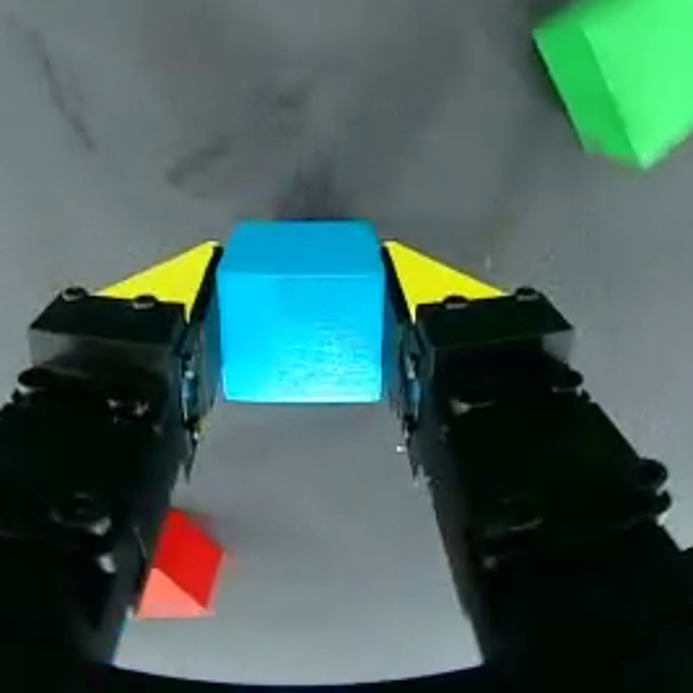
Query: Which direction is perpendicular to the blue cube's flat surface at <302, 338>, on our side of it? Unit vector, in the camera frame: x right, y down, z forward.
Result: [0.04, 0.44, -0.90]
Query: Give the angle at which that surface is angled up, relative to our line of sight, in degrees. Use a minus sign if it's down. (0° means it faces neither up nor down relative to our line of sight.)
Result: -25
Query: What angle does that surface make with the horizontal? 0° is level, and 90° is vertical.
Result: 6 degrees
